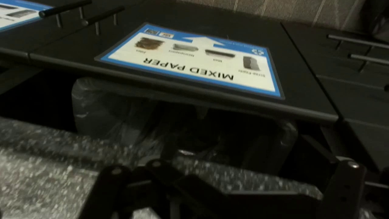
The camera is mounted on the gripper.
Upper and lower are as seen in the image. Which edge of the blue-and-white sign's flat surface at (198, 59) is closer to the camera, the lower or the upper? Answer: Lower
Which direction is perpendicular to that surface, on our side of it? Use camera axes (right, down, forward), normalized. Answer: [0.14, -0.81, -0.57]
